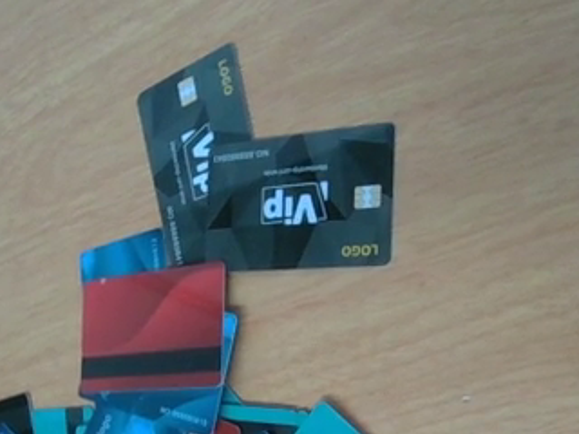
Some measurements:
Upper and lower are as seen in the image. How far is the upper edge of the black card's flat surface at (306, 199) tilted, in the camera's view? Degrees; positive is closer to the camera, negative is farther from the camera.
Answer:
-14
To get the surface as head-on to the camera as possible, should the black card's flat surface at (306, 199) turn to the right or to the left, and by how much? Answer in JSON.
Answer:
{"turn": "right", "degrees": 29}
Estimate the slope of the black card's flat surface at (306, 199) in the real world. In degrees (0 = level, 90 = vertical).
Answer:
1°
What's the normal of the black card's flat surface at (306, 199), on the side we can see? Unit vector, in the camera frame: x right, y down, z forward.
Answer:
[-0.49, -0.20, -0.85]
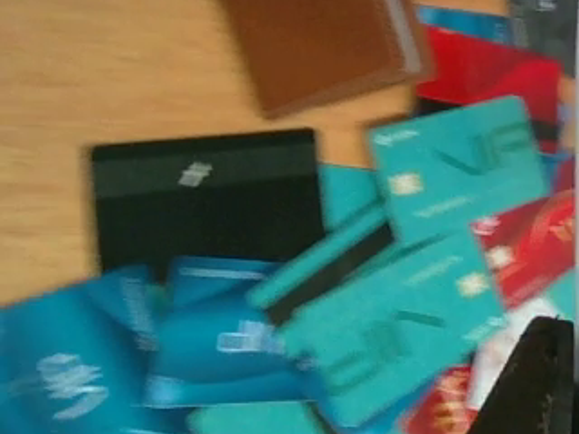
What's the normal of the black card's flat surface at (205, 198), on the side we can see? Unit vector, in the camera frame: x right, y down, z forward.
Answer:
[0.29, -0.01, -0.96]
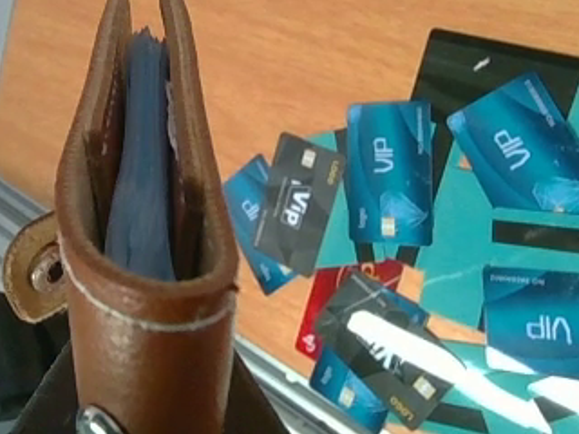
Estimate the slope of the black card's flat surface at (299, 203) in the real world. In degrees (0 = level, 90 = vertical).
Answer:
1°
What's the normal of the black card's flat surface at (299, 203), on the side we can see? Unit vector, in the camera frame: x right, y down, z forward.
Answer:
[-0.56, 0.06, -0.83]
